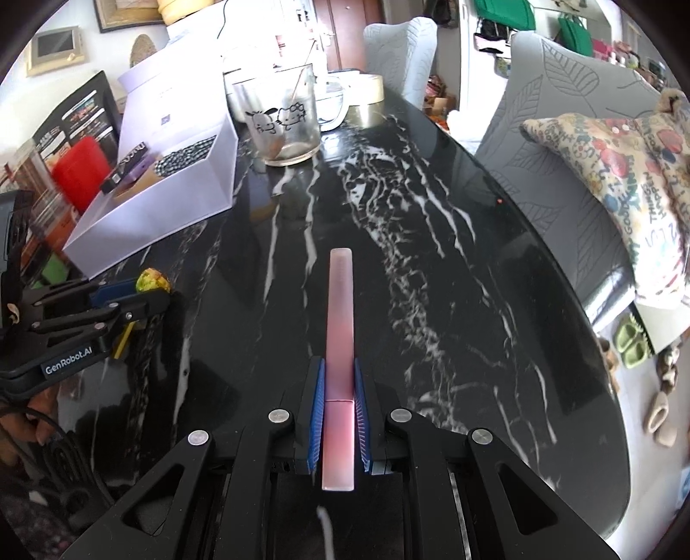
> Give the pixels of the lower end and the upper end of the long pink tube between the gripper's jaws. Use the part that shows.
337,490 and 341,248
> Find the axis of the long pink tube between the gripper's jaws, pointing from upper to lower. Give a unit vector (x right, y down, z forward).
x=0.00, y=0.76, z=-0.65
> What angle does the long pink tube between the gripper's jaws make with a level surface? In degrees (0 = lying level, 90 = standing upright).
3 degrees
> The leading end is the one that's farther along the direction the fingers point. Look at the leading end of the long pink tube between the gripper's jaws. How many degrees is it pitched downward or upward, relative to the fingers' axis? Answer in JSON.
{"direction": "up", "degrees": 38}
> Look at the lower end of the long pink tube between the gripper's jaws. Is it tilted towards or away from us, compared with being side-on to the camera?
towards
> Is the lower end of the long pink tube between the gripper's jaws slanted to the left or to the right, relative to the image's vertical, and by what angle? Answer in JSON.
{"direction": "left", "degrees": 1}
